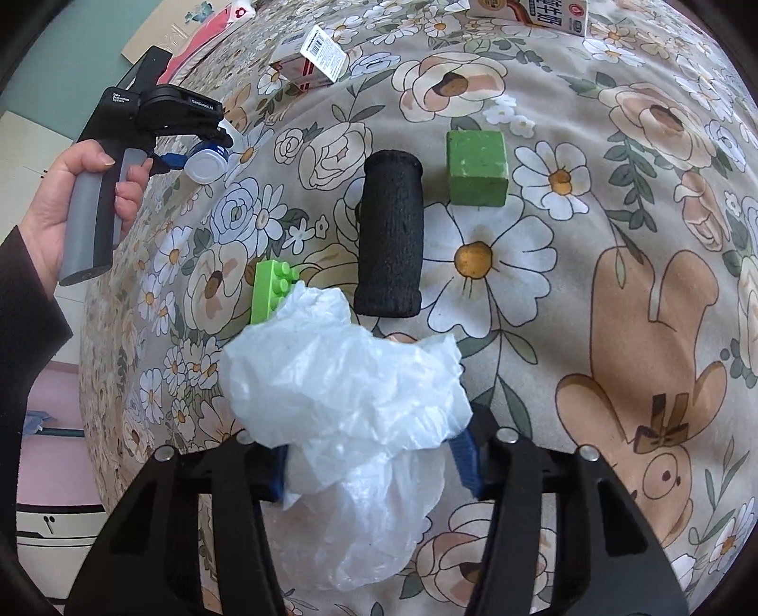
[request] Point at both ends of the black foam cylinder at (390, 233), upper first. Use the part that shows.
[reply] (390, 149) and (388, 318)
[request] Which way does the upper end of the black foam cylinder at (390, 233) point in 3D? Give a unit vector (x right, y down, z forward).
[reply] [0.02, -1.00, 0.05]
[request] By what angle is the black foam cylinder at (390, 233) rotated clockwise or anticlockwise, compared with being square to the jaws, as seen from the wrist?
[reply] 1 degree clockwise
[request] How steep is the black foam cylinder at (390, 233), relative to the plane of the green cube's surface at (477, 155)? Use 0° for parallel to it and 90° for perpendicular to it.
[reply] 4 degrees
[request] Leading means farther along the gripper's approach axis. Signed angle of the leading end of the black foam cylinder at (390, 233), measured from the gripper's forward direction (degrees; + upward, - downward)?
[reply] 73
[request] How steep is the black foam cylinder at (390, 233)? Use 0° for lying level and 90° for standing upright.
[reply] 8 degrees
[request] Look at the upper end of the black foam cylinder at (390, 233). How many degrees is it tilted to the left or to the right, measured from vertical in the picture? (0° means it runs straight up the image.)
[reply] 1 degree right
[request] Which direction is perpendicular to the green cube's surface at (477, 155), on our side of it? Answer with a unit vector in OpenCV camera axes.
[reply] [-0.28, -0.13, -0.95]
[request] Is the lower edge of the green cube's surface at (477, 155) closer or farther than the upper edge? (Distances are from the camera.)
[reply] closer
